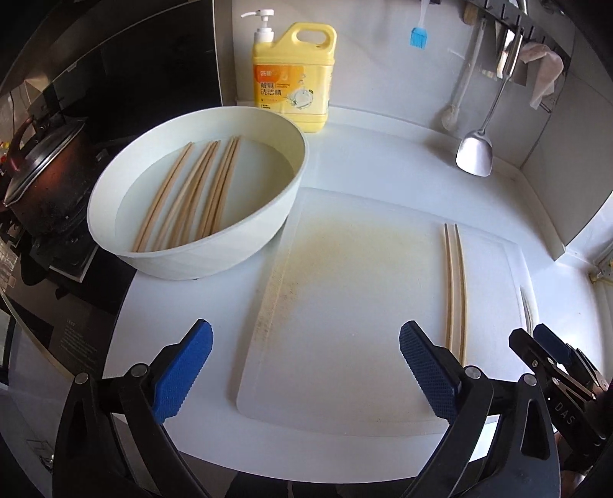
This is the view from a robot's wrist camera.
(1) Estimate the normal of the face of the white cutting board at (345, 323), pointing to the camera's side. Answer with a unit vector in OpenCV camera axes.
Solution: x=0.05, y=-0.55, z=-0.83
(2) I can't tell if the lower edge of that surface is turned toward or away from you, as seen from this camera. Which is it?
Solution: toward me
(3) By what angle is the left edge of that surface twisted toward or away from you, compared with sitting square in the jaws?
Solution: 2° toward me
